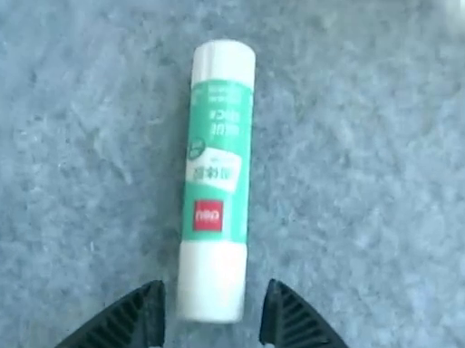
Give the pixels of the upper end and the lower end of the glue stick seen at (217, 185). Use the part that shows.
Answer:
(222, 40) and (212, 322)
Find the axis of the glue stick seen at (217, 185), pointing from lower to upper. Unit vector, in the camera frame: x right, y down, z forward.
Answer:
[0.02, -0.98, 0.22]
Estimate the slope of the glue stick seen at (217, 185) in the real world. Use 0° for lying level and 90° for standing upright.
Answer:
1°.
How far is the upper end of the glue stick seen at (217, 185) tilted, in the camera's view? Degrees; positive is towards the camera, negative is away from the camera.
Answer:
-12
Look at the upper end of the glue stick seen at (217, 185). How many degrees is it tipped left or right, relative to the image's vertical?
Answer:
Right by 2°.
